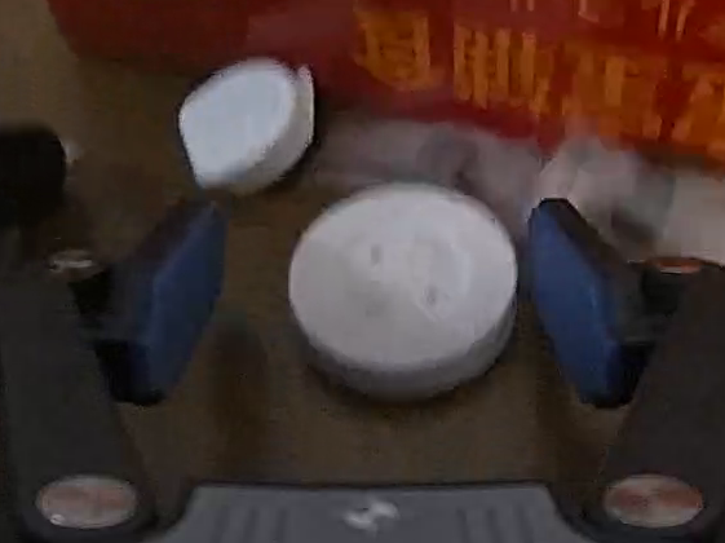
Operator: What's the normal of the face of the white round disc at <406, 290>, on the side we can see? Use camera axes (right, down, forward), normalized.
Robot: (-0.12, -0.56, -0.82)
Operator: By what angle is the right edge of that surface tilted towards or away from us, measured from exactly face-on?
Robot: Towards by 6 deg
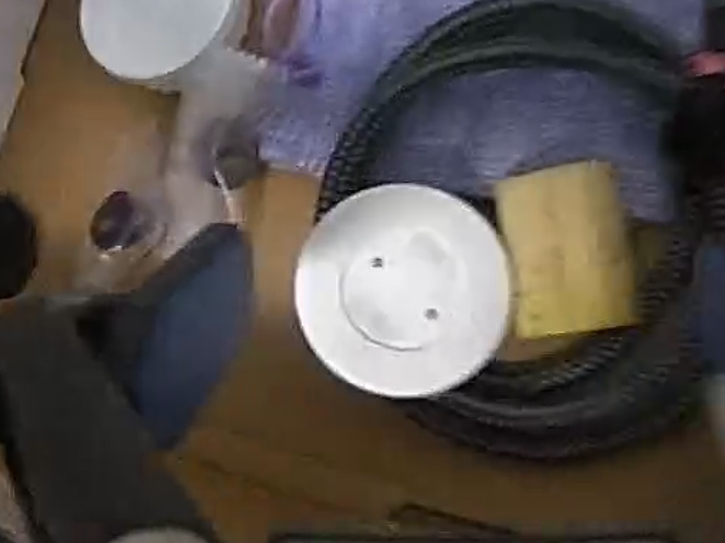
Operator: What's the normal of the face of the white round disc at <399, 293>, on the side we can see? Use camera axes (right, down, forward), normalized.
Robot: (-0.09, -0.14, -0.99)
